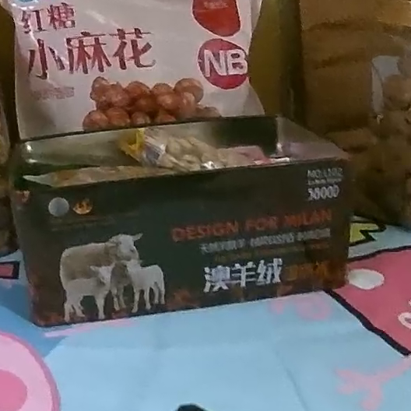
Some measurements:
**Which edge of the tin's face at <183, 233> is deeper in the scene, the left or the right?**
the right edge

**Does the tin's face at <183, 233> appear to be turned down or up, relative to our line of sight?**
down

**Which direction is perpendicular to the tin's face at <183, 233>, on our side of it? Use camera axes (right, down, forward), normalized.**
[0.27, 0.32, -0.91]

